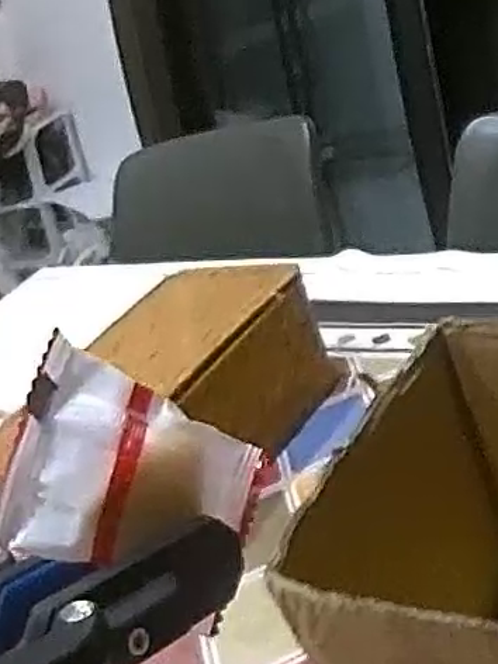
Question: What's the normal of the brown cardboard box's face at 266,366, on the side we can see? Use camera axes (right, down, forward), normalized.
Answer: [0.73, 0.00, -0.68]

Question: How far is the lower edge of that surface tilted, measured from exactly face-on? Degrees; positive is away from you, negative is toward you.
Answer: 2

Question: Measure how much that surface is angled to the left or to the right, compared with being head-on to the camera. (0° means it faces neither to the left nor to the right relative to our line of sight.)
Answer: 48 degrees to the right.

